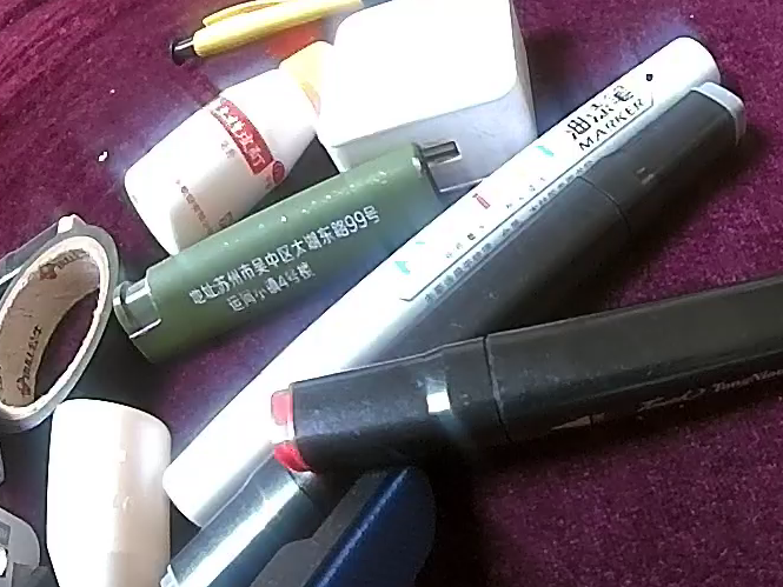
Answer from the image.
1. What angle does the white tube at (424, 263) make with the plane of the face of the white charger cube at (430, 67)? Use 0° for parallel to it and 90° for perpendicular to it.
1 degree.
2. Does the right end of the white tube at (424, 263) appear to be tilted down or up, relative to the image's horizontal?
Up.
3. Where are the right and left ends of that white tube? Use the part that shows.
(706, 50) and (168, 497)
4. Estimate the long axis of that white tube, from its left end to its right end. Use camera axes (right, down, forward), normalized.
x=0.78, y=-0.63, z=0.00
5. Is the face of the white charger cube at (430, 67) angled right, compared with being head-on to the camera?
No.
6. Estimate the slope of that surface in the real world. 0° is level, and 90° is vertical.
0 degrees.
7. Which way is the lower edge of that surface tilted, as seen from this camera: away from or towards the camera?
Towards the camera.
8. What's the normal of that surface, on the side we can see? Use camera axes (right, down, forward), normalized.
x=-0.41, y=-0.53, z=-0.74
